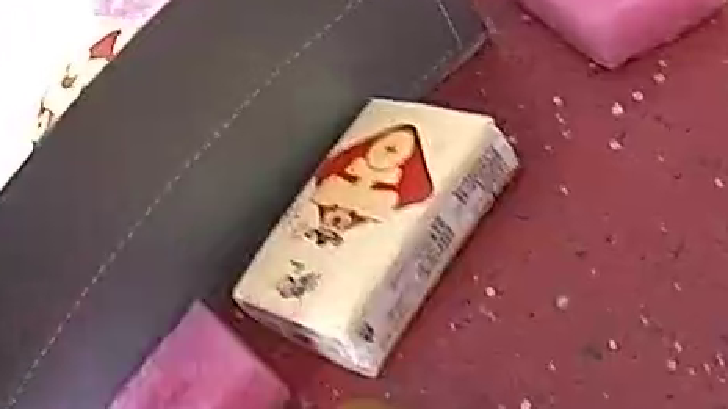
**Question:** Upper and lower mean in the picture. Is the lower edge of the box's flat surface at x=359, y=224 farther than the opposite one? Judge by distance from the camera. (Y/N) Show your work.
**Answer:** Normal (right, down, forward): [-0.51, -0.56, -0.65]
Result: N

